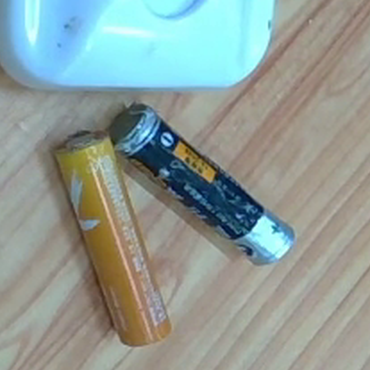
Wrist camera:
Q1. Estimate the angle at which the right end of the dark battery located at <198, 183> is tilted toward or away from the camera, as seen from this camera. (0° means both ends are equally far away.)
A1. away by 32 deg

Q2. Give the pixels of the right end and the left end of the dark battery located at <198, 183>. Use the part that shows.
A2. <283, 256> and <118, 115>

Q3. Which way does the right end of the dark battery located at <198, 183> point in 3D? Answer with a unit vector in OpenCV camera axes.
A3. x=0.63, y=0.58, z=0.51

